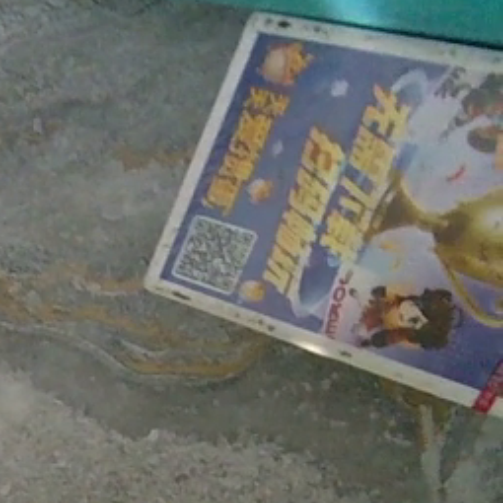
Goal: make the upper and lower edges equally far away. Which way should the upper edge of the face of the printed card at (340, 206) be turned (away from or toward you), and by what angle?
Turn it 3 deg toward me.

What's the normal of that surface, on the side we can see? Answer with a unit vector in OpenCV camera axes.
[-0.16, -0.01, -0.99]

